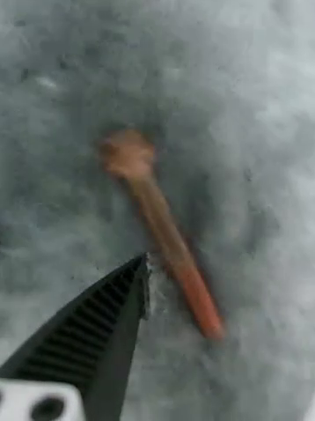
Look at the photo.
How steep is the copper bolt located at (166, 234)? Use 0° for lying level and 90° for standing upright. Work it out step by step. Ends: lower (218, 339); upper (116, 132)
Axis, upper to lower (right, down, forward): (0.44, 0.89, 0.11)
Up: (0.14, 0.07, -0.99)
Result: 0 degrees.
